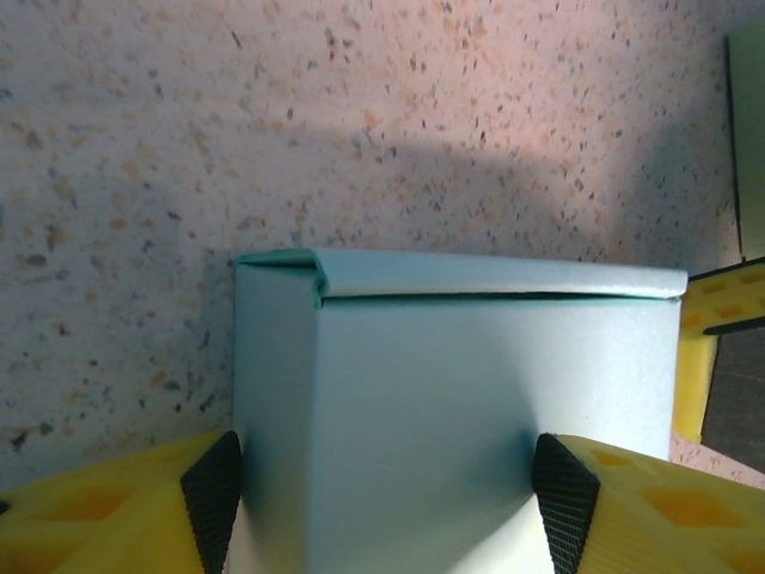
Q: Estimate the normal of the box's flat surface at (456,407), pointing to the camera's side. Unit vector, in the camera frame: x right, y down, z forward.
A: [0.50, 0.13, -0.86]
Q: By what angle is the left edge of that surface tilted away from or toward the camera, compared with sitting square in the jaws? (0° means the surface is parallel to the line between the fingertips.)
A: 31° toward the camera.
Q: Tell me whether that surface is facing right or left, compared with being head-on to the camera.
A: Right.
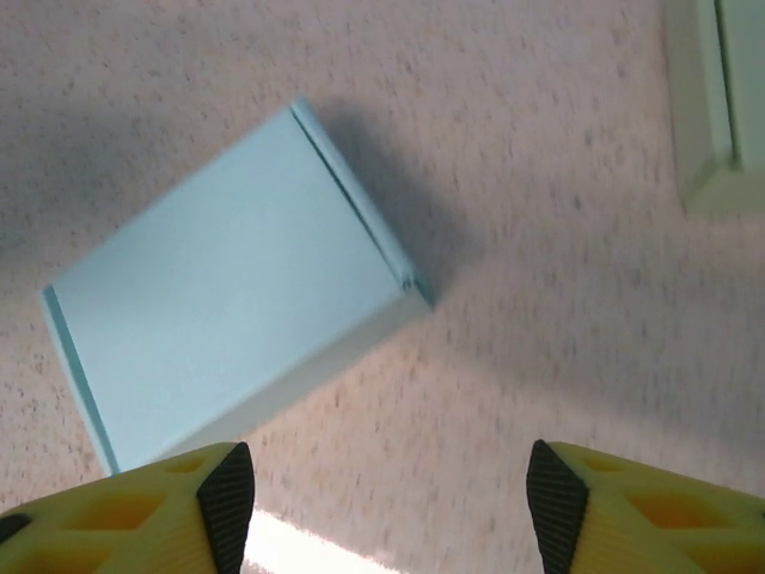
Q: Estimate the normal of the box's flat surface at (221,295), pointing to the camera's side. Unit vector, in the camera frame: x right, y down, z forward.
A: [-0.24, -0.20, -0.95]
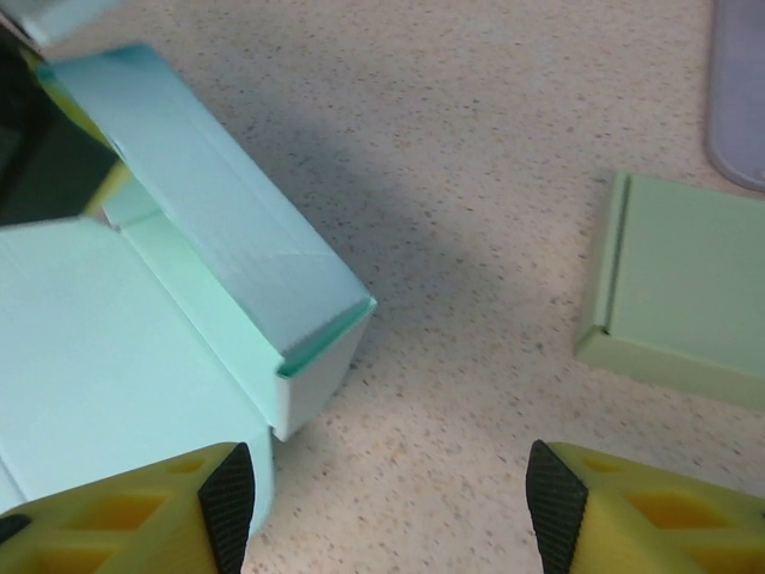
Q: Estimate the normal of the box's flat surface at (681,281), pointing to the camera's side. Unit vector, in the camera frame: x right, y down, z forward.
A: [-0.08, -0.39, -0.92]
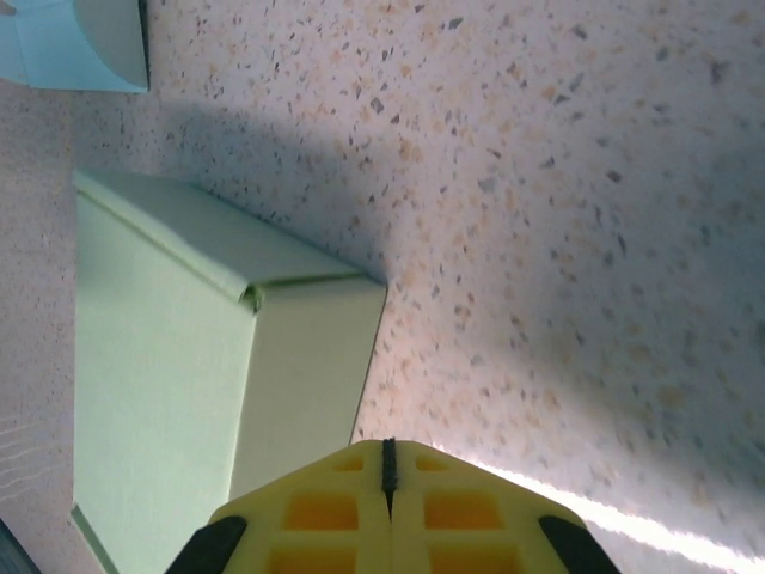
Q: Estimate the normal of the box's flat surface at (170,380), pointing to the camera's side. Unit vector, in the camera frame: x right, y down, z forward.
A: [-0.61, 0.12, -0.78]
